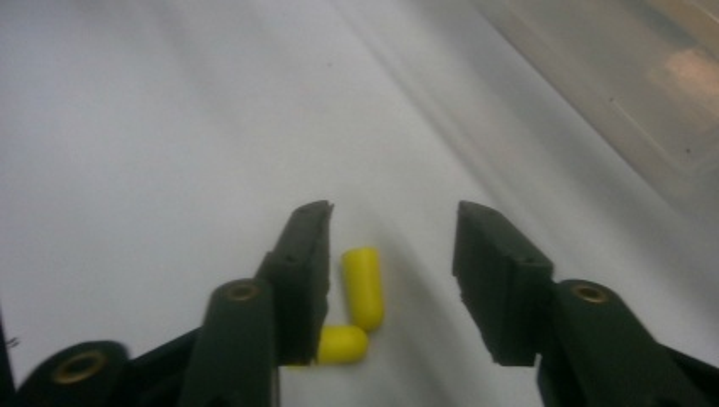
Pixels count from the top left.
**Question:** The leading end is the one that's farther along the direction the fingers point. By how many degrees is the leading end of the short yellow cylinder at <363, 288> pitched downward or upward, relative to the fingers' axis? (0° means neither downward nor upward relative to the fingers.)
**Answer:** 54 degrees up

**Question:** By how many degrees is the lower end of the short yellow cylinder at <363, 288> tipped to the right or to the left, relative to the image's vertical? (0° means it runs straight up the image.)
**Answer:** 7 degrees right

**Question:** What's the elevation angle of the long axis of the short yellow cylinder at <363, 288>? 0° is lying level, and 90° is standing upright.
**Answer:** 5 degrees

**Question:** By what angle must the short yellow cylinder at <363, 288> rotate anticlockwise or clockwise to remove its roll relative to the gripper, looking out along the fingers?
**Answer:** Turn it 9 degrees clockwise

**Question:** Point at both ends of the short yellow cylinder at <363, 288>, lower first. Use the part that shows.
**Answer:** <369, 330> and <358, 248>

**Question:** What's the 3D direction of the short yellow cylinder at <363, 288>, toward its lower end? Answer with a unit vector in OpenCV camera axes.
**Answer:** (0.13, 0.94, -0.31)

